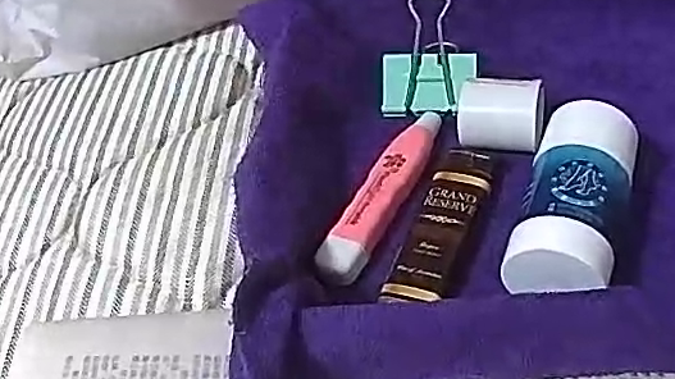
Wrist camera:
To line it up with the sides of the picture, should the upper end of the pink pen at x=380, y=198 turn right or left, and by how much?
Turn it 33 degrees left.
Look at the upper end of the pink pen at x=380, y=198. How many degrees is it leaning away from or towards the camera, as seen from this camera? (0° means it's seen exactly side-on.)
35 degrees away from the camera.
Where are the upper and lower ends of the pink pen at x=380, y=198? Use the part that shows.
x=434, y=116 and x=327, y=281
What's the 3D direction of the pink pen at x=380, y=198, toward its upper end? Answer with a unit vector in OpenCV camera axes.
[0.48, -0.69, 0.55]
